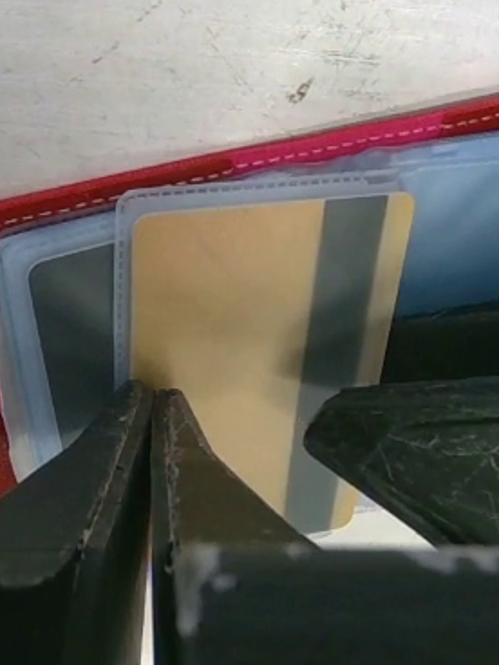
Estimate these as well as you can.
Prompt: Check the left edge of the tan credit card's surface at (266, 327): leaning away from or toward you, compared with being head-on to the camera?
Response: toward me

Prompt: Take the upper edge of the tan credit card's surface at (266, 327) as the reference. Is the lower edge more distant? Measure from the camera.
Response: yes

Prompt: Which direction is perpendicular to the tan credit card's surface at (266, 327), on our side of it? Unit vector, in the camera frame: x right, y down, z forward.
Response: [0.39, 0.49, -0.78]

